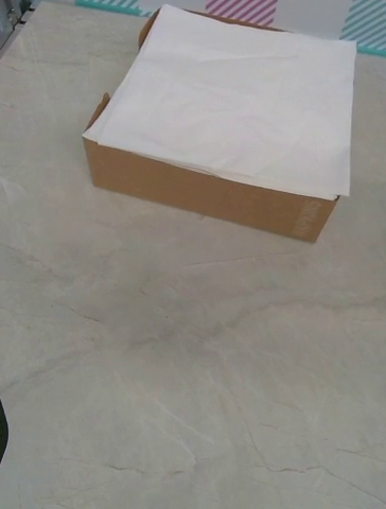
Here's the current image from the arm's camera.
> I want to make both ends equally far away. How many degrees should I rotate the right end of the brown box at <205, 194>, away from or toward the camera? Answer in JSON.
{"turn": "away", "degrees": 5}
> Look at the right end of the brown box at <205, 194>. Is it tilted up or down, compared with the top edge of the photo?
down
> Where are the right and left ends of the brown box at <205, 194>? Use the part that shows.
<328, 227> and <78, 160>
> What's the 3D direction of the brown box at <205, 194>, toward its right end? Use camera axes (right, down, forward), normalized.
x=0.96, y=0.26, z=-0.08
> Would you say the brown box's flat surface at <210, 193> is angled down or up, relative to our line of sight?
down
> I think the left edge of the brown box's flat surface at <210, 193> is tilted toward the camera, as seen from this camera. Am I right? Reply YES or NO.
NO
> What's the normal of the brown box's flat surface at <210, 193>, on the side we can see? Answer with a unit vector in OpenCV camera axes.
x=-0.27, y=0.84, z=-0.47
